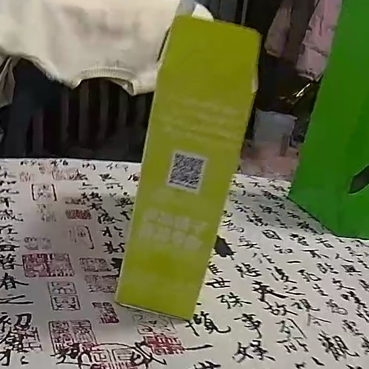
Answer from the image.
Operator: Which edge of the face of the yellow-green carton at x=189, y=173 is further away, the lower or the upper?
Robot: Lower
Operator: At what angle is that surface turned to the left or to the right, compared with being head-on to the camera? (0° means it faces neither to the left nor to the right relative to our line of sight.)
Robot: 5 degrees left
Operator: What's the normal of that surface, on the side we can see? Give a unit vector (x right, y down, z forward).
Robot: (-0.09, 0.29, -0.95)
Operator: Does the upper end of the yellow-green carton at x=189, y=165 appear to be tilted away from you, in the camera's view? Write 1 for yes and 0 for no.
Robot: 0
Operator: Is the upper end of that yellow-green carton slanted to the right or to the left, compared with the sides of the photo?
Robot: Right
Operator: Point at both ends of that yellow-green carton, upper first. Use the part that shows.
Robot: x=218, y=20 and x=155, y=312
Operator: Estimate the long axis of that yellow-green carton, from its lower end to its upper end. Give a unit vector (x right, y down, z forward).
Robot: (0.21, -0.93, -0.31)
